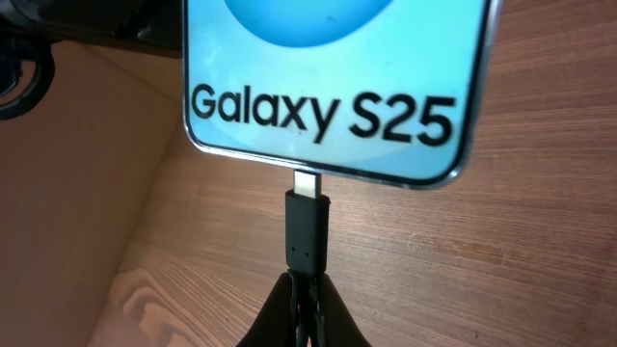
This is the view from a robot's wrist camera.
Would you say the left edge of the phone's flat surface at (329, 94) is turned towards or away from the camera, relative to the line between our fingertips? away
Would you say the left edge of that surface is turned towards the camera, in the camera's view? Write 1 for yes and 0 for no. 0
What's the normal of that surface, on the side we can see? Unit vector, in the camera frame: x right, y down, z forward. x=-0.45, y=0.16, z=-0.88
